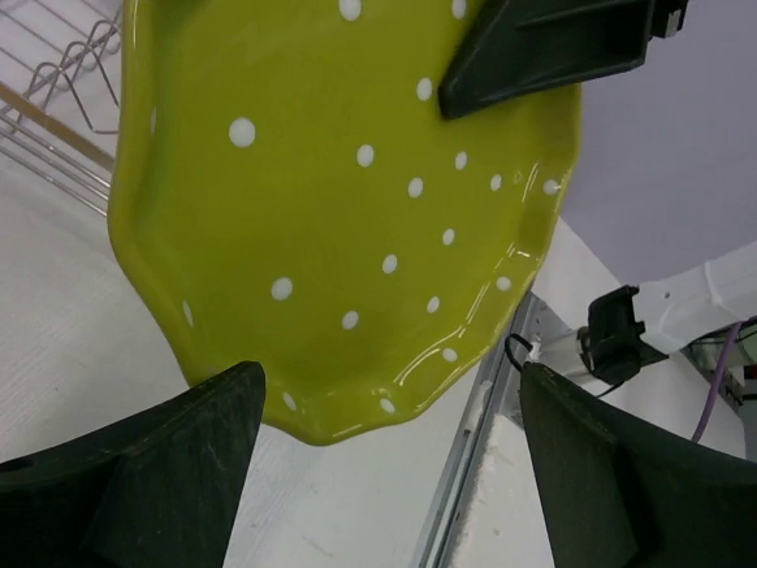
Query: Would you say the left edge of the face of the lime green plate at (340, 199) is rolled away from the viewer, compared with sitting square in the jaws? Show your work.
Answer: Normal (right, down, forward): x=0.62, y=0.31, z=-0.72
Line between the fingertips: x=1.00, y=-0.01, z=-0.07
Result: no
